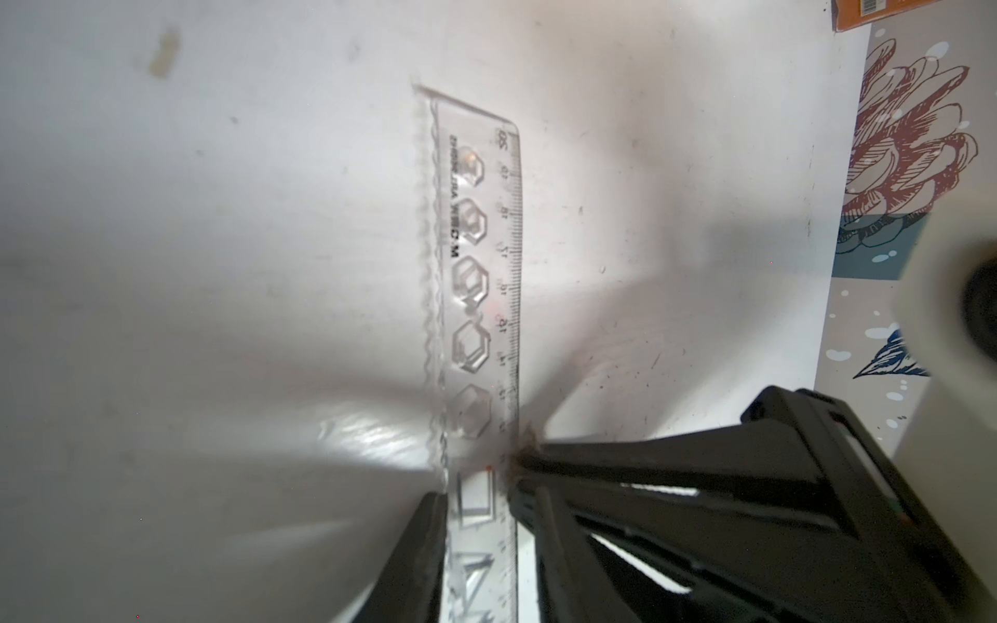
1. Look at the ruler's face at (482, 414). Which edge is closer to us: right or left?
Left
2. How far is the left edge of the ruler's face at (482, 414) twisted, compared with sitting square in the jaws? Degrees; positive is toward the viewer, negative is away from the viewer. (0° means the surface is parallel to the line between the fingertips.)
36
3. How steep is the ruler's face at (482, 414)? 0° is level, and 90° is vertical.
4°
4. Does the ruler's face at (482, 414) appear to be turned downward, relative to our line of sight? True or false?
True
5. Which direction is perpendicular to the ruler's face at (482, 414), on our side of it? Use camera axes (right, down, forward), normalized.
x=0.60, y=0.13, z=-0.79
